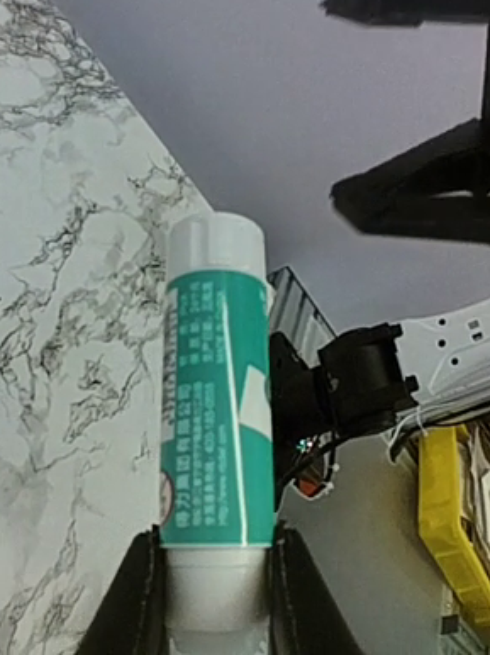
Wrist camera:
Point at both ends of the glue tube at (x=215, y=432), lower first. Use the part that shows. (x=217, y=651) and (x=212, y=214)
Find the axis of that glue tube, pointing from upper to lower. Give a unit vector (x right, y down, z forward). [0.04, 0.92, -0.38]
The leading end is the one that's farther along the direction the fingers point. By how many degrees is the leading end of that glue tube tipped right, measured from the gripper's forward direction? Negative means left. 0
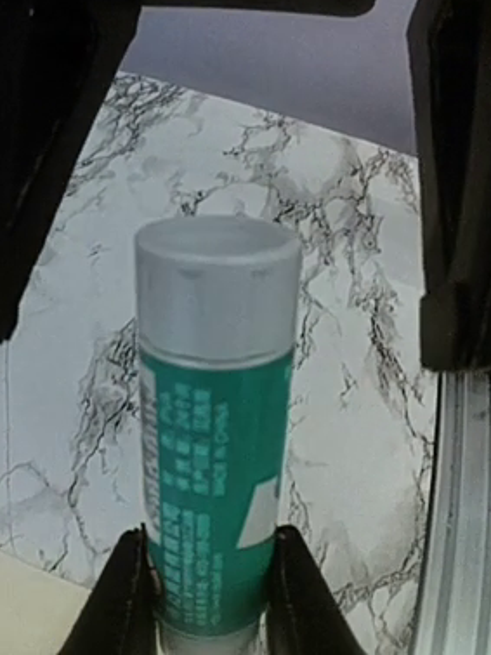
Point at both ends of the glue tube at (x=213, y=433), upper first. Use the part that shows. (x=216, y=215) and (x=210, y=652)
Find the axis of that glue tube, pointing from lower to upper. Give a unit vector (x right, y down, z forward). [0.03, -0.91, -0.41]
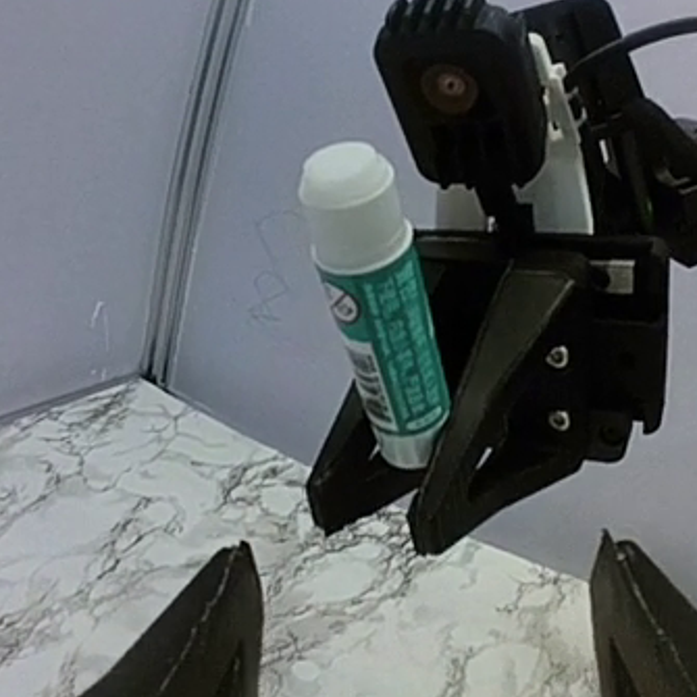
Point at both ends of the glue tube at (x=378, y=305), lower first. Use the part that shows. (x=421, y=467) and (x=337, y=143)
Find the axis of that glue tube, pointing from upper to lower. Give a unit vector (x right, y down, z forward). [0.22, 0.72, 0.66]
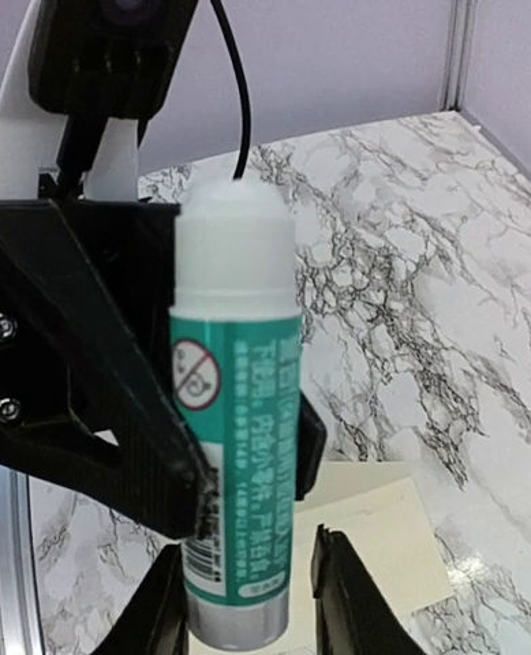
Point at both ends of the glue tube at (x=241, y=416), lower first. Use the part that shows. (x=248, y=651) and (x=235, y=180)
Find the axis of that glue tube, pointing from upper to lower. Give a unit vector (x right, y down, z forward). [0.02, 0.99, 0.14]
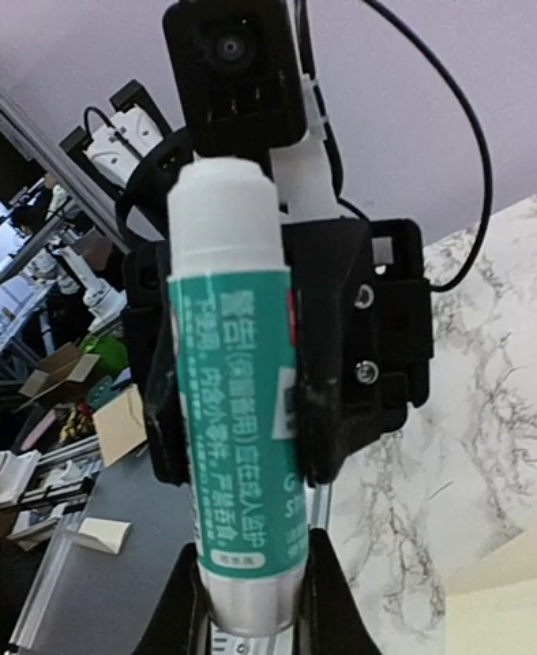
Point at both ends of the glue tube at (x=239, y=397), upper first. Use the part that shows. (x=223, y=157) and (x=256, y=637)
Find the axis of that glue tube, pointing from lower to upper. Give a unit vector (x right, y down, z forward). [-0.07, -1.00, 0.01]
